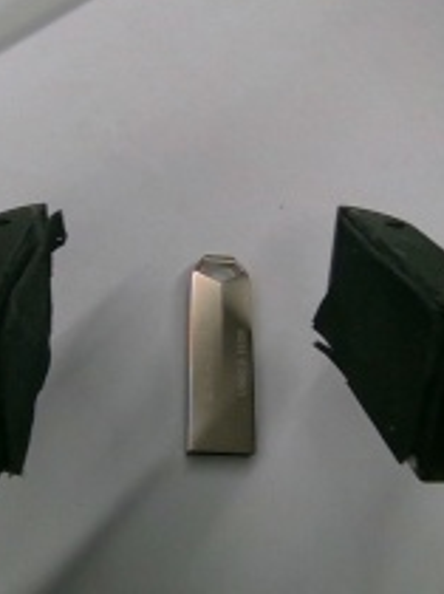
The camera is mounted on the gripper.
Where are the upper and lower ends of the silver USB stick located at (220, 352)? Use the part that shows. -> (219, 255) and (220, 454)
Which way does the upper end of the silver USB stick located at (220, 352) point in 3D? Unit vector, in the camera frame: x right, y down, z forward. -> [-0.01, -0.92, 0.39]
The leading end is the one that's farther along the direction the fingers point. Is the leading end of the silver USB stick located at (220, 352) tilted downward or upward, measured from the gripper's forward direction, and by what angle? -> up by 46°
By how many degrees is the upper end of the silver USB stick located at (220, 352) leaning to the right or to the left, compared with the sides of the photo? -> 0°
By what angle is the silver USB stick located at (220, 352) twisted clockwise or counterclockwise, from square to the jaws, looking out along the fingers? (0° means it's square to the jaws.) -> CW by 3°
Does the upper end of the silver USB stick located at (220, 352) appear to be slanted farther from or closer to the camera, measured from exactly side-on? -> farther
